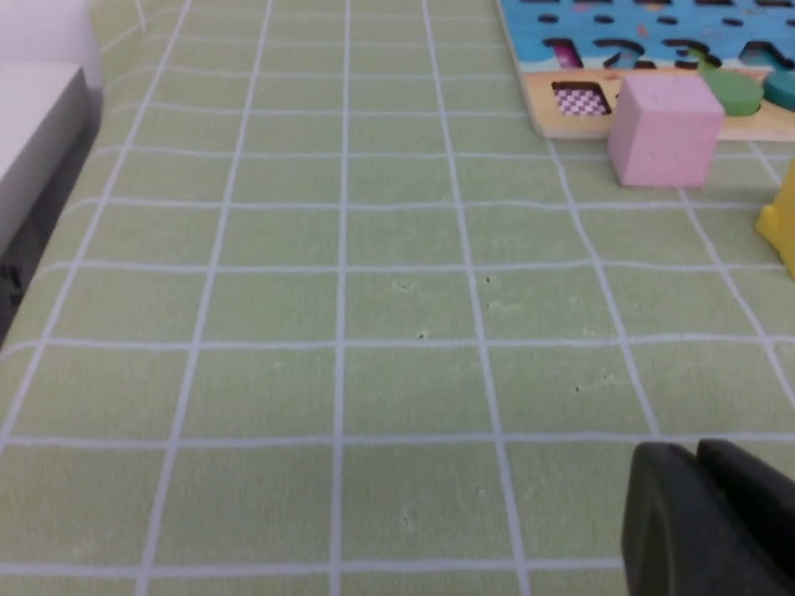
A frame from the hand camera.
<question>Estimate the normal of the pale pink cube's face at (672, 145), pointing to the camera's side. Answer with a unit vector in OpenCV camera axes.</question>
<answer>[0.00, 0.67, -0.74]</answer>
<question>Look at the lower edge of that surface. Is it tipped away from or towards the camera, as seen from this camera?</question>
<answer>away</answer>
